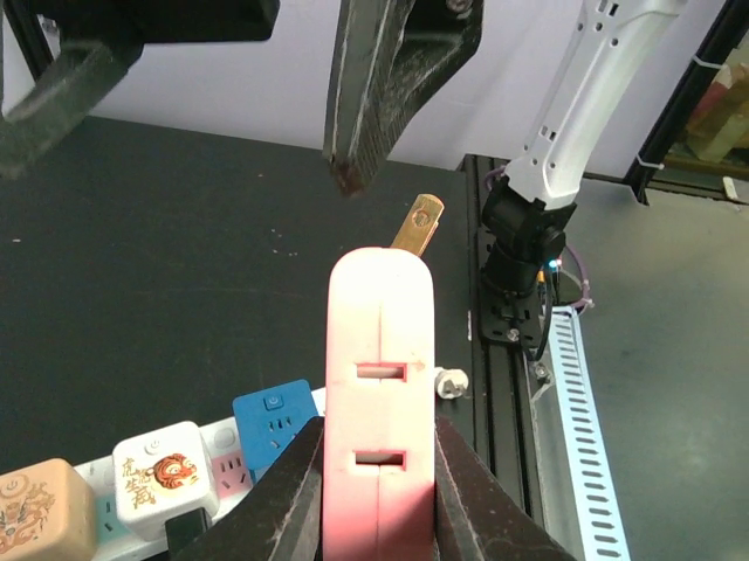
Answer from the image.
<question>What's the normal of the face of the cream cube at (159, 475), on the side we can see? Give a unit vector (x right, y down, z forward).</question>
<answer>[0.13, -0.66, -0.74]</answer>
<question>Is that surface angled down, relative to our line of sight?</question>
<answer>no</answer>
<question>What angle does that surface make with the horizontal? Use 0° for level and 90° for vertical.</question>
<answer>2 deg</answer>
